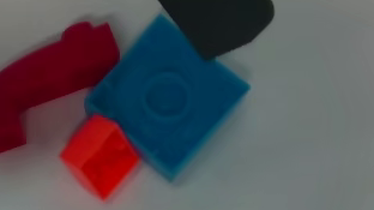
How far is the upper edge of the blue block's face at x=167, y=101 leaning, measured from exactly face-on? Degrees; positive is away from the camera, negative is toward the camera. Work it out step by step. Normal (right, down, forward): x=0.12, y=-0.31, z=-0.94
Result: 18
